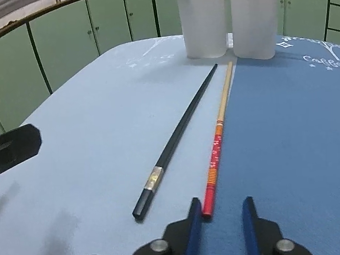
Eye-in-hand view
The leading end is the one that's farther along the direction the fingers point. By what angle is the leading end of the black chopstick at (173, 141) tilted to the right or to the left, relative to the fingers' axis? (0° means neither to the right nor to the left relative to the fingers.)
to the right by 12°
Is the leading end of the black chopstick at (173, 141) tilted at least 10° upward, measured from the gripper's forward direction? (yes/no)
yes
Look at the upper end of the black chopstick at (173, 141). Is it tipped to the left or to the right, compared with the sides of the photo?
to the right
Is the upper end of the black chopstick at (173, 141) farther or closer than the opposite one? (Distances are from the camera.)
farther
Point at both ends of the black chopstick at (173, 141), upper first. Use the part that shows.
(217, 64) and (135, 221)
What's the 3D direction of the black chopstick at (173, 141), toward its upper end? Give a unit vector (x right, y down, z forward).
(0.35, -0.60, 0.72)
